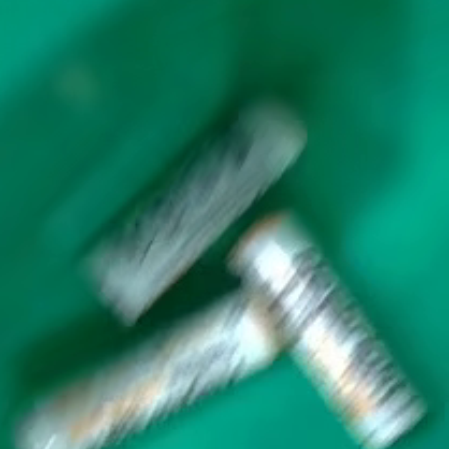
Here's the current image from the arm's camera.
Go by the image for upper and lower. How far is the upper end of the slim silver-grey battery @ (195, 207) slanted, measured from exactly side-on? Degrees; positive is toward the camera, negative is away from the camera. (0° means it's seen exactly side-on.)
-8
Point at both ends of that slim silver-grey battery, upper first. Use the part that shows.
(288, 112) and (102, 301)
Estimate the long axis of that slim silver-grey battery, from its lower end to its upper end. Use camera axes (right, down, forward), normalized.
(0.69, -0.71, 0.14)
